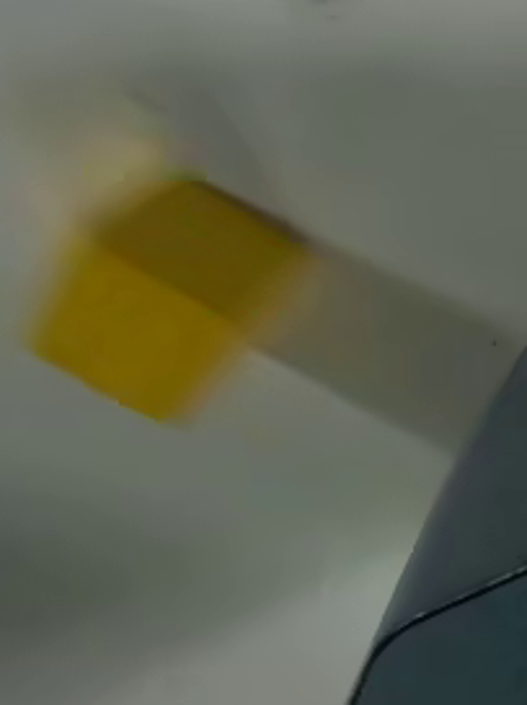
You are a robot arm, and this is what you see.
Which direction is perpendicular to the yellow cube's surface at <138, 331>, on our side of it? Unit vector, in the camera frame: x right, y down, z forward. [-0.37, 0.46, -0.80]
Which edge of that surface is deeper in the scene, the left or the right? the left edge
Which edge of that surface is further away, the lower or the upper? the lower edge
